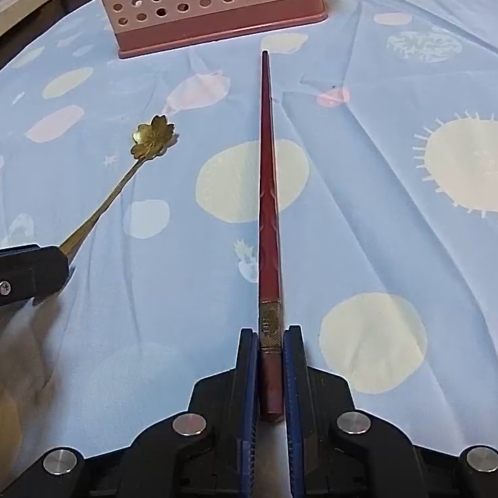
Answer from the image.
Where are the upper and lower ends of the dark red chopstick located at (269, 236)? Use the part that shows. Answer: (265, 50) and (273, 422)
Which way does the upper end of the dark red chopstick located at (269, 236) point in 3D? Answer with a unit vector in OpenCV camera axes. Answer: (0.02, -0.76, 0.65)
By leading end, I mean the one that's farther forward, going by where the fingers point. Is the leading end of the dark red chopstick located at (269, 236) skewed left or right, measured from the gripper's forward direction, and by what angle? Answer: 2° left
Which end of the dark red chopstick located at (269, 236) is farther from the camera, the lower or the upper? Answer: upper
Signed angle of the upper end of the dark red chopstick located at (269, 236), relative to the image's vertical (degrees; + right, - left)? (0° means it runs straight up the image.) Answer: -1
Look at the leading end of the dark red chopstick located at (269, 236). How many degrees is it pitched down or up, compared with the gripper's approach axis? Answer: 33° up
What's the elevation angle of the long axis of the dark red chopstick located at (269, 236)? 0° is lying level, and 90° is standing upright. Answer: 1°
